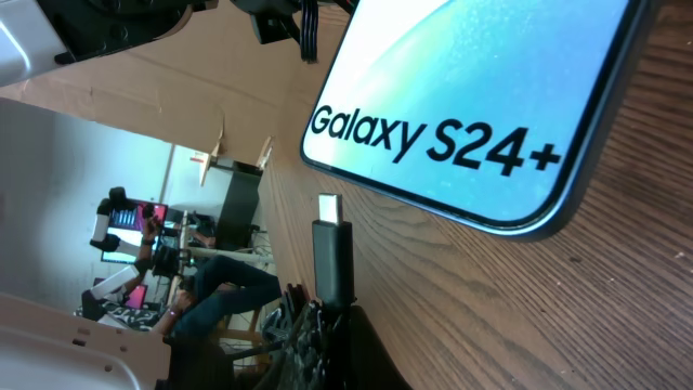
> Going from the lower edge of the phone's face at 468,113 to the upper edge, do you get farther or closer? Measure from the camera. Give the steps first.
Normal (right, down, forward): [-0.71, -0.20, -0.67]
Result: Farther
